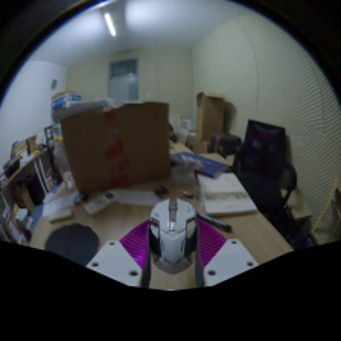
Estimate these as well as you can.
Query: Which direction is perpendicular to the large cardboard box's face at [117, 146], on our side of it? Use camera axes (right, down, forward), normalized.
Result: [0.35, 0.40, -0.85]
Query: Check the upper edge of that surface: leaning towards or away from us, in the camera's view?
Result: Towards
